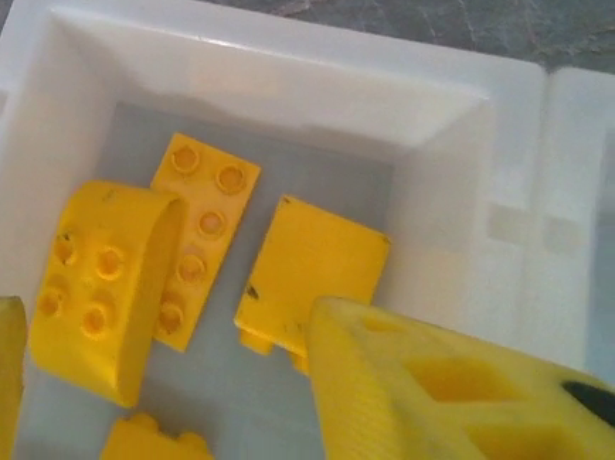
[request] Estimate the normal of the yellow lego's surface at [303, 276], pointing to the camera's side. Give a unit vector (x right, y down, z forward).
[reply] x=0.16, y=-0.02, z=-0.99
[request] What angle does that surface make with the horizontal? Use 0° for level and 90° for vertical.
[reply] 4 degrees
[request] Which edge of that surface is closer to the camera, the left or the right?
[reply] left
